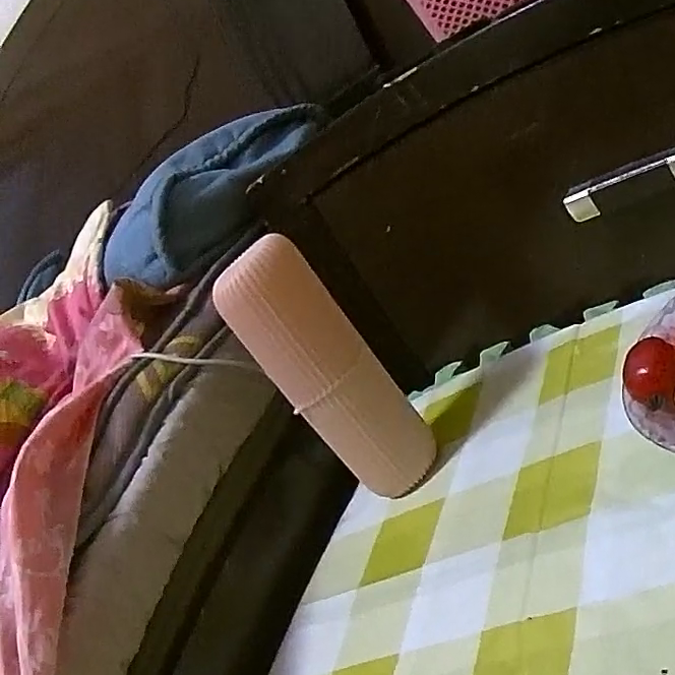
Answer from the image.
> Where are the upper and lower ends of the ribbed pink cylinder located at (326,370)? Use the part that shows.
(243,252) and (417,485)
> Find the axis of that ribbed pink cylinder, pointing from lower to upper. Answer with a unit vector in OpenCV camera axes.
[-0.59, -0.76, -0.27]
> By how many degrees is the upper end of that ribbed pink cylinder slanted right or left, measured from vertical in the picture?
37 degrees left
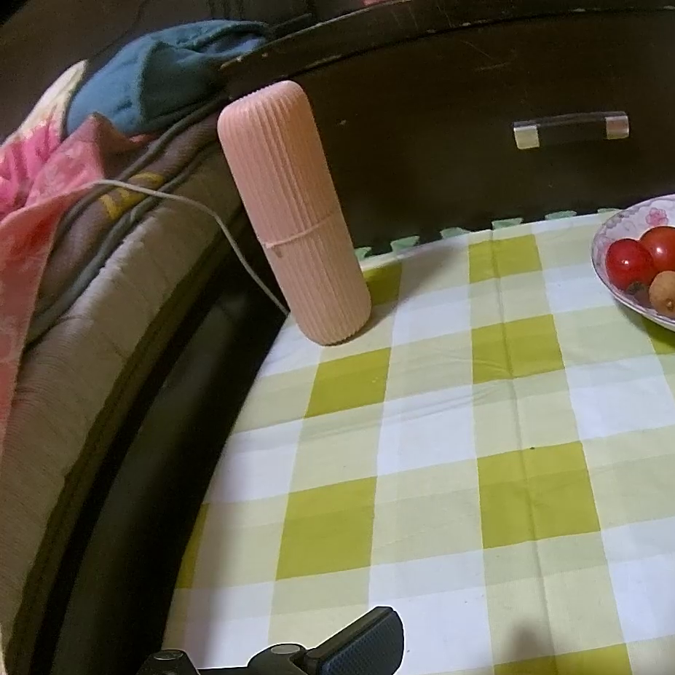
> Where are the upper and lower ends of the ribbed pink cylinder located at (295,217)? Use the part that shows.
(253,92) and (345,341)
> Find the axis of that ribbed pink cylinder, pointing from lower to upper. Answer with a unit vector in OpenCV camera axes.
[-0.36, -0.76, -0.54]
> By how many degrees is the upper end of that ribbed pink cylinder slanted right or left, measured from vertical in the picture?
20 degrees left
